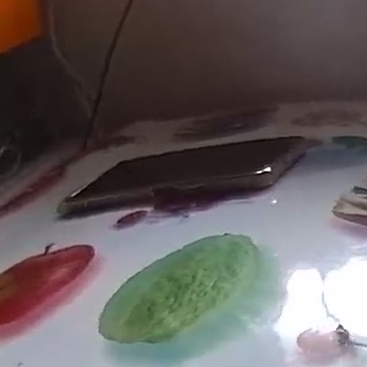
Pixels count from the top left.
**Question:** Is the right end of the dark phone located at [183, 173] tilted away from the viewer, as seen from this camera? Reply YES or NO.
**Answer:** NO

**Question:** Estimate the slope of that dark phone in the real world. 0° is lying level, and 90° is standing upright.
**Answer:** 1°

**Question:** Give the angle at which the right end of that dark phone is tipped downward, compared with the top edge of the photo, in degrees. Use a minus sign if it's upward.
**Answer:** -11

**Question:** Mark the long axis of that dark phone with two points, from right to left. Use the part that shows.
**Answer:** [312, 154] and [56, 204]

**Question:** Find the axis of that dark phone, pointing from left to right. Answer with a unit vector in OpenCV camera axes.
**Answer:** (0.88, -0.14, -0.46)

